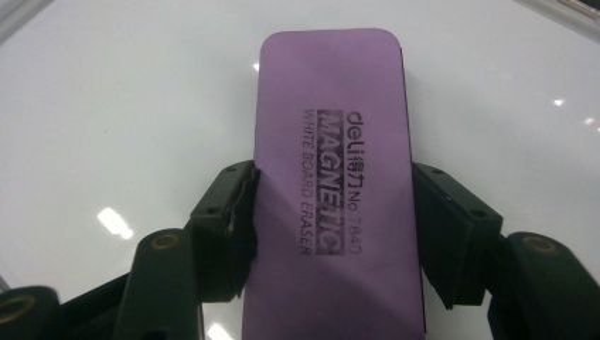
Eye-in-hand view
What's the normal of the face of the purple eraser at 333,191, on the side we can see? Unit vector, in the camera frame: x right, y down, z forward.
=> x=-0.07, y=-0.24, z=-0.97
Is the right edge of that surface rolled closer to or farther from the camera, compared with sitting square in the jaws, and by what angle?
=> Closer to the camera by 5°.
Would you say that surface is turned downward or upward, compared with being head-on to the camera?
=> Upward.
